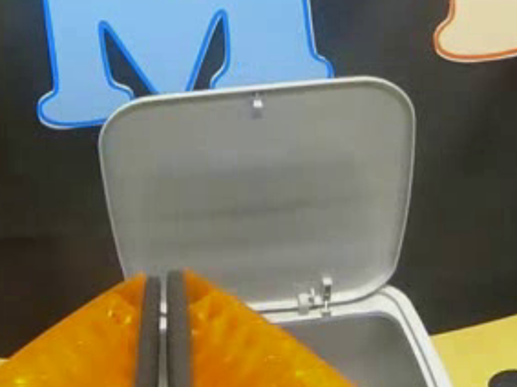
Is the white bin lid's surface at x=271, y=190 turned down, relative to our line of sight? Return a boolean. True
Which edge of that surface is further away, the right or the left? The right edge.
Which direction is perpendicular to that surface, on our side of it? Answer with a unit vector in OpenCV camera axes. [0.12, 0.51, -0.85]
